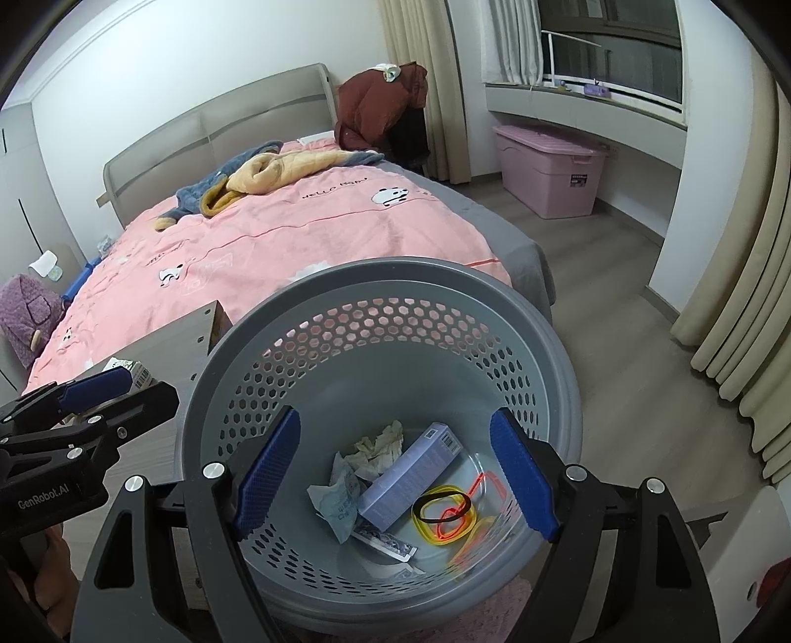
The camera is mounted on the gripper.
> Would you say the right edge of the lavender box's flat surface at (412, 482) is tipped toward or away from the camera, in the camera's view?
away from the camera
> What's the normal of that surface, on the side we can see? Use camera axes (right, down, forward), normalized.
x=0.41, y=-0.15, z=-0.90
